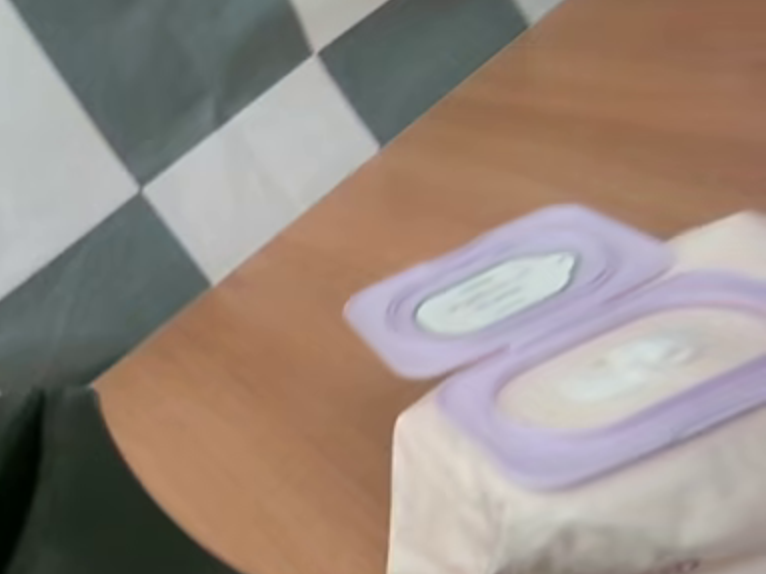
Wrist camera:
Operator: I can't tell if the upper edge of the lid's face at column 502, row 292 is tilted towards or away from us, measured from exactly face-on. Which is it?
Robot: away
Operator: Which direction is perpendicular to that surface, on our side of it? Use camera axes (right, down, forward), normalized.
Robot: [-0.23, -0.81, -0.53]
